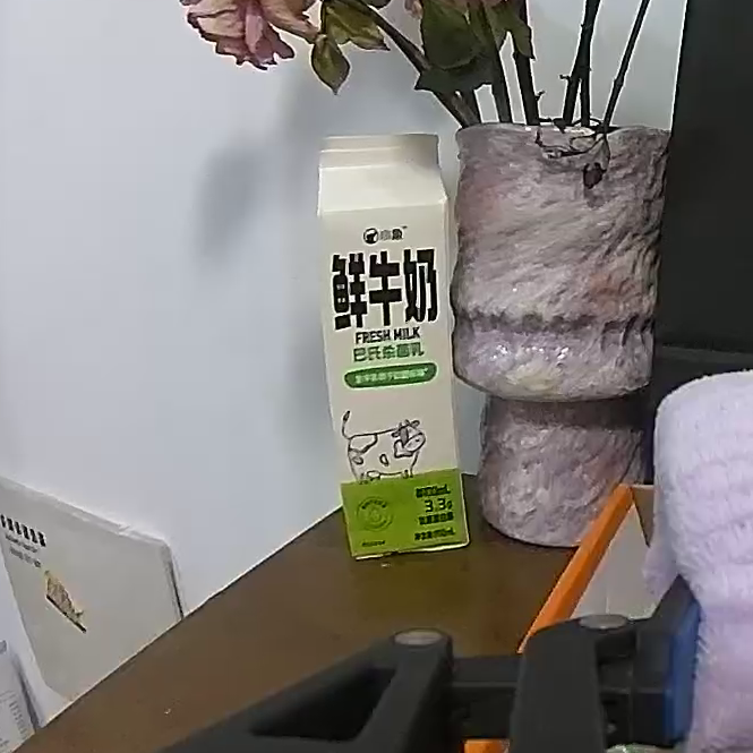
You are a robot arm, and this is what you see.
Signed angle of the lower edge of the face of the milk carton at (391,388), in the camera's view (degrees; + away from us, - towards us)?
15
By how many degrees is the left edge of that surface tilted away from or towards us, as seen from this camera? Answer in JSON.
{"direction": "towards", "degrees": 4}
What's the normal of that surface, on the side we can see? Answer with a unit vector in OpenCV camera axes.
(0.04, 0.24, -0.97)
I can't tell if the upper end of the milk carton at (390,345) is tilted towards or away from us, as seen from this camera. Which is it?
towards
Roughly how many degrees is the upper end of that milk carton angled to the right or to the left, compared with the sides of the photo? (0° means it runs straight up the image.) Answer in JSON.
{"direction": "left", "degrees": 3}
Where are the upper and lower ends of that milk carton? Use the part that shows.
(388,135) and (409,554)
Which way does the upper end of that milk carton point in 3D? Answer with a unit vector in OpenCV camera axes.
(-0.07, -0.97, -0.22)
